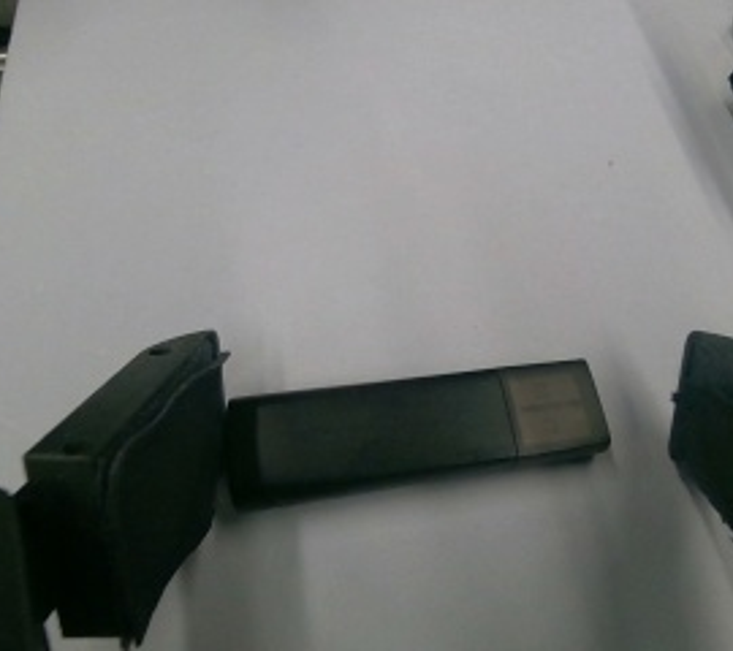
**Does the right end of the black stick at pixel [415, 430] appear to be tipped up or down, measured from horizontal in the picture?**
Up

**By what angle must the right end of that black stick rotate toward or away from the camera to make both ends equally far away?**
Turn it toward the camera by 5 deg

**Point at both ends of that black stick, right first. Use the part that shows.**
[603, 403] and [225, 456]

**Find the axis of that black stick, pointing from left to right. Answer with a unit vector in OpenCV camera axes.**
[0.99, -0.13, 0.02]

